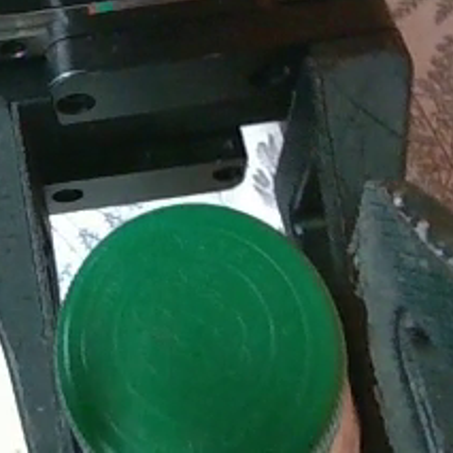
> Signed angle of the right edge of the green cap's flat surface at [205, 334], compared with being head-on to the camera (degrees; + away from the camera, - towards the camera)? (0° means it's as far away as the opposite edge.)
-2
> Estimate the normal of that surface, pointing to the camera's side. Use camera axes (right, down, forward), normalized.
(0.00, -0.16, -0.99)
